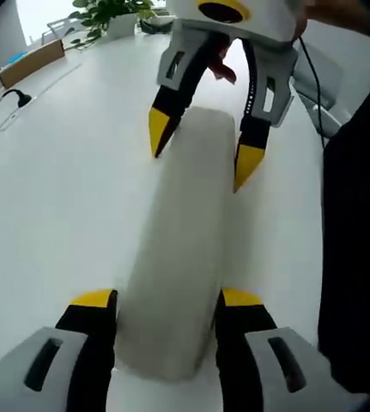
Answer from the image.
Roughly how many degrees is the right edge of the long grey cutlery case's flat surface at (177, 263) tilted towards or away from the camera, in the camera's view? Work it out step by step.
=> Normal (right, down, forward): x=0.03, y=-0.47, z=-0.88
Result: 0 degrees
